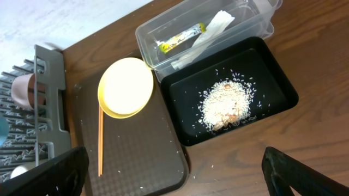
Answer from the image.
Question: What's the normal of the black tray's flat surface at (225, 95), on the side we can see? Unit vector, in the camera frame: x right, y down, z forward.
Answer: (-0.30, -0.25, -0.92)

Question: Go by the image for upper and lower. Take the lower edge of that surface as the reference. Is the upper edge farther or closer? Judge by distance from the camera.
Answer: farther

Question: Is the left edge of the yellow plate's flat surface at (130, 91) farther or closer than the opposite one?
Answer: farther

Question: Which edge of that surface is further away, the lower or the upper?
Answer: upper

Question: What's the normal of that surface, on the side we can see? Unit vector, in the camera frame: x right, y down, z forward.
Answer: (-0.31, -0.22, -0.92)

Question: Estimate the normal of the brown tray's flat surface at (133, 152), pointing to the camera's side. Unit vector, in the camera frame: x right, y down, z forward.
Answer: (-0.30, -0.24, -0.92)

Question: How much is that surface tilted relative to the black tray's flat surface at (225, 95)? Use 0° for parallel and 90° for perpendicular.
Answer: 0°

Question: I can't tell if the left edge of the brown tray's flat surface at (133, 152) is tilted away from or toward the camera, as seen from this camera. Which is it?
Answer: away

